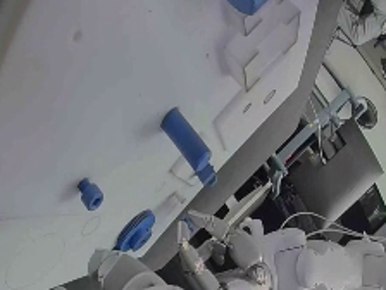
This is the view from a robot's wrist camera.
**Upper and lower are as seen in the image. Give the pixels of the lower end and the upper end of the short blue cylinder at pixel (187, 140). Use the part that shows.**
(206, 165) and (166, 115)

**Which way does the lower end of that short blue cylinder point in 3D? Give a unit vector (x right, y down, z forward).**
(0.65, 0.67, -0.35)

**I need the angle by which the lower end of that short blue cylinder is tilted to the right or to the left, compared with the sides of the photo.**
39 deg to the right

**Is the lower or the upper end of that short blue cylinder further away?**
the upper end

